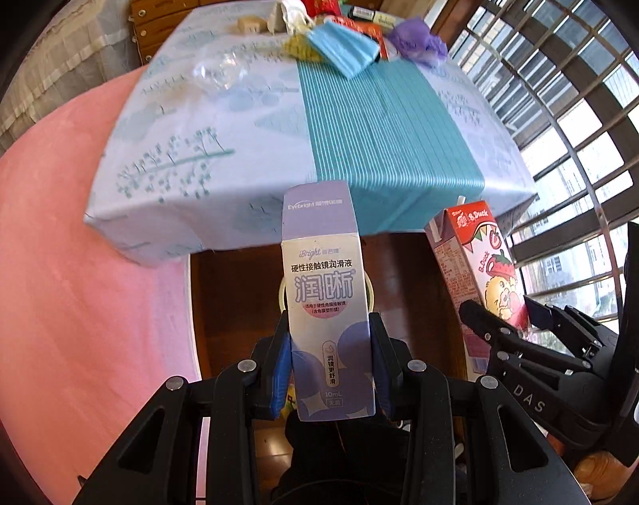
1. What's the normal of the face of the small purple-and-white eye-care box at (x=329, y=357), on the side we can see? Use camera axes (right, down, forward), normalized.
[-0.06, -0.14, -0.99]
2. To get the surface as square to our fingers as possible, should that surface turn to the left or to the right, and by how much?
Turn it 2° right.
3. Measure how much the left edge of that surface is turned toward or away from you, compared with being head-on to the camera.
1° away.
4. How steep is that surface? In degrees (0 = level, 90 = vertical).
16°.
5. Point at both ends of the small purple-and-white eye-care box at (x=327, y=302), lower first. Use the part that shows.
(x=336, y=421) and (x=318, y=181)
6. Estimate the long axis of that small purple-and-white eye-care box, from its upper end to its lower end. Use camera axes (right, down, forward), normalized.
[0.07, 0.97, -0.23]
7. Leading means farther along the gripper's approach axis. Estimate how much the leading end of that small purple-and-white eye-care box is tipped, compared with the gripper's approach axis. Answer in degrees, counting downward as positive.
-63
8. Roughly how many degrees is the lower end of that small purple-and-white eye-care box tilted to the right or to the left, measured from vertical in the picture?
4° right.
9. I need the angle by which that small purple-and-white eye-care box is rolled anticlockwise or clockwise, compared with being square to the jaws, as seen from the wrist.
5° anticlockwise.
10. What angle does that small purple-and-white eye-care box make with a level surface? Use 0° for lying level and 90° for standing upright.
3°.
